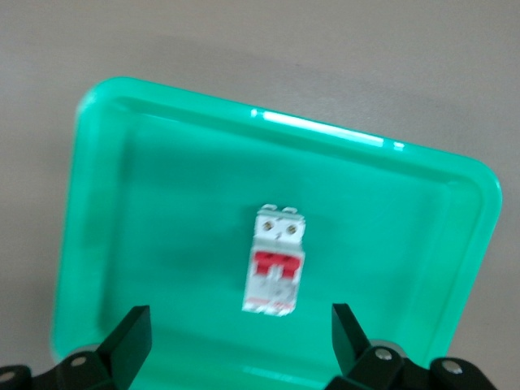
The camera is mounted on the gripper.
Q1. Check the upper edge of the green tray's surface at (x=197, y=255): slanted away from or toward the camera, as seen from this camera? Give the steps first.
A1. Normal (right, down, forward): (-0.04, 0.17, -0.98)
Result: toward

